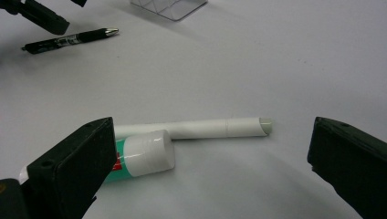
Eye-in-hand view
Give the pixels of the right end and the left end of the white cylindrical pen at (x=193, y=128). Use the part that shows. (x=271, y=127) and (x=114, y=129)
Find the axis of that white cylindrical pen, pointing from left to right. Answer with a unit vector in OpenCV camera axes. (0.98, -0.03, -0.18)
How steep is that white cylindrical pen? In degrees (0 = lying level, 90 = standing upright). 2°
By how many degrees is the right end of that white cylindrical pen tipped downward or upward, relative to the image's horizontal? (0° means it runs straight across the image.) up by 1°
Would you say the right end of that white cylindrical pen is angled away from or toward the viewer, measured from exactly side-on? toward
